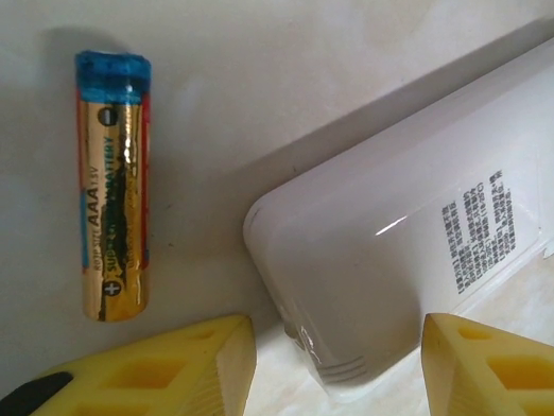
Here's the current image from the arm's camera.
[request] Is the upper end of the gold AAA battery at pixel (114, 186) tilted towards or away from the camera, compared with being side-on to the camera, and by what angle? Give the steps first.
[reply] Ends: upper (114, 52); lower (114, 321)
Axis, lower to upper (right, down, forward): [0.09, -0.94, -0.32]
Result: 18 degrees towards the camera
